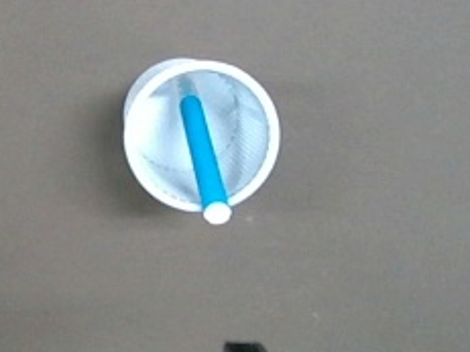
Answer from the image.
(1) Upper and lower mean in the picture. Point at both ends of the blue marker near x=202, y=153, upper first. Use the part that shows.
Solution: x=185, y=84 and x=220, y=224
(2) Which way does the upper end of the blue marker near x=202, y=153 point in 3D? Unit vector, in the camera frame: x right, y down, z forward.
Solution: x=-0.19, y=-0.72, z=0.67
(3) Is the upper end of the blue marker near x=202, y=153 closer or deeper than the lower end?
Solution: Deeper.
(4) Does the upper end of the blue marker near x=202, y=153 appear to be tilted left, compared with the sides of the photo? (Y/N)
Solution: Y
